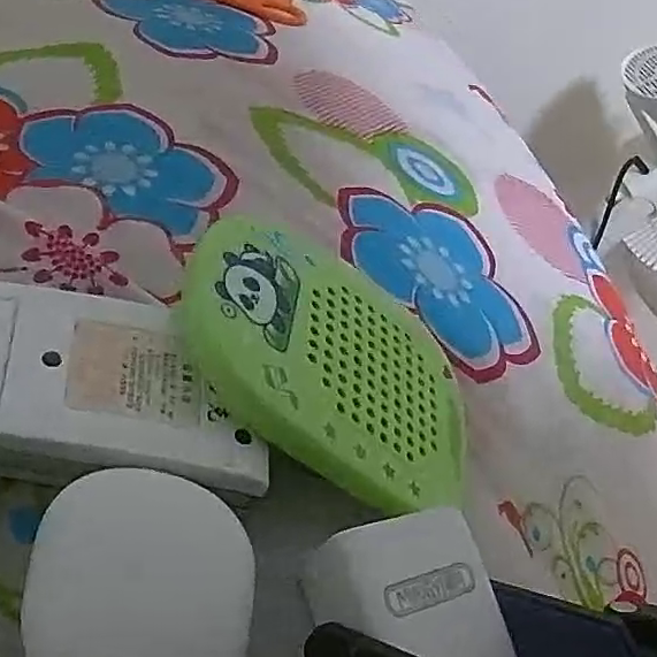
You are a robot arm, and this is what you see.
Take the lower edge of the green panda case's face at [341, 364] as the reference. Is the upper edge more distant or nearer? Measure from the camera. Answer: more distant
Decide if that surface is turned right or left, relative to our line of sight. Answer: right
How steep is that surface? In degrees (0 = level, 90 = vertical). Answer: 16°
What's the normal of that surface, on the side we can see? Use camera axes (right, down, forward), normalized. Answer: x=0.64, y=-0.53, z=-0.56
